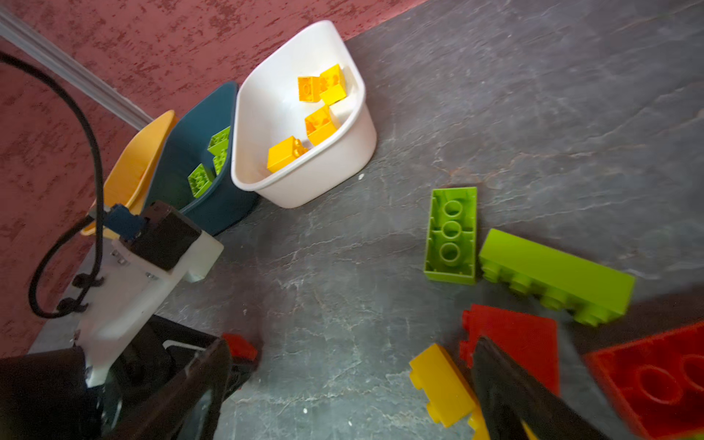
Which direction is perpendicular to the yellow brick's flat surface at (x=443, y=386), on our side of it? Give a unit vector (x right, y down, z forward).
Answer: x=-0.44, y=-0.44, z=-0.78
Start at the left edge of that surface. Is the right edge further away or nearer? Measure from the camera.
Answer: nearer
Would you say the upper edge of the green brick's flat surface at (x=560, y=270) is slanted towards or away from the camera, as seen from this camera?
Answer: away from the camera
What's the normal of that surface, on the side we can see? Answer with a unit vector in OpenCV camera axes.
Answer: x=-0.45, y=-0.42, z=-0.79
